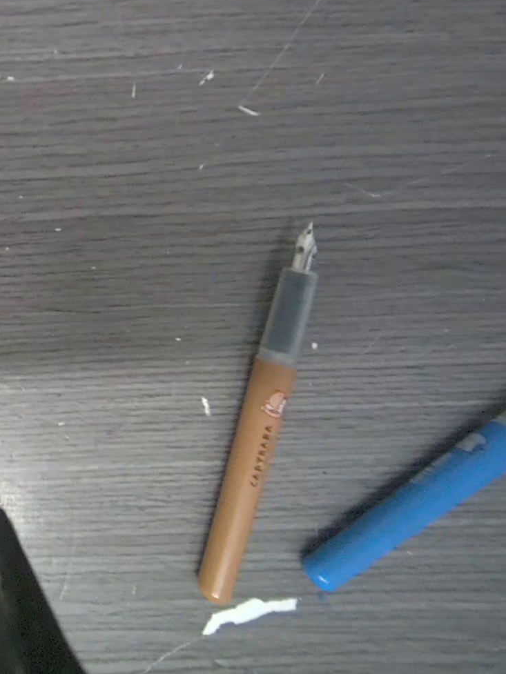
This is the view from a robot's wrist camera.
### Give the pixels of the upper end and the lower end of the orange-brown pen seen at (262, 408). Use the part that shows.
(311, 224) and (211, 602)

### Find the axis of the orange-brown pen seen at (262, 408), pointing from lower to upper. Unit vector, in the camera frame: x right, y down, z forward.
[0.26, -0.97, 0.00]

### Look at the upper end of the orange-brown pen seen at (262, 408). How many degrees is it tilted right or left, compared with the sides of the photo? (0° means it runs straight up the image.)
15 deg right

